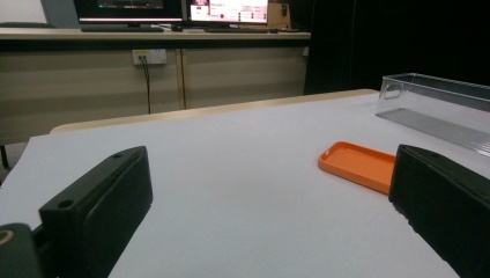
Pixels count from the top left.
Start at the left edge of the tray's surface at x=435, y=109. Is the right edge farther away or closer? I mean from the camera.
Closer.
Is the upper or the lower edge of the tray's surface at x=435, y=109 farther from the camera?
Lower.
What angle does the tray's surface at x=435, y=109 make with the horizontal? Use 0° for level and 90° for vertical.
88 degrees.
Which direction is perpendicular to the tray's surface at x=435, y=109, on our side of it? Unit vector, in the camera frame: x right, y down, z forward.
[-0.86, 0.22, -0.46]
